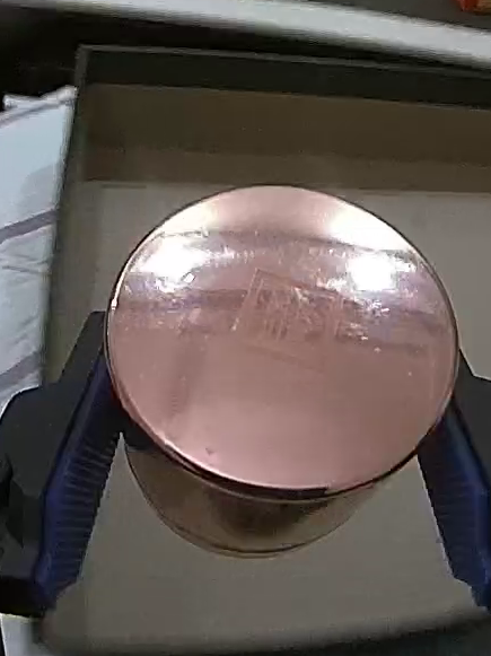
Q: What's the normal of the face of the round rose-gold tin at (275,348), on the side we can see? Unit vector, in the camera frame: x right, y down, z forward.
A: (0.09, -0.40, -0.91)
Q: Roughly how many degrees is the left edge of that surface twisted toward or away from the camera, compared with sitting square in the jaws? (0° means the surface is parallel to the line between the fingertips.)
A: 5 degrees toward the camera
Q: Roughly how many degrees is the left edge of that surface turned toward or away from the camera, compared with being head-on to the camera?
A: 8 degrees toward the camera
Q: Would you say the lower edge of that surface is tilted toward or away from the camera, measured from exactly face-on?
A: toward the camera
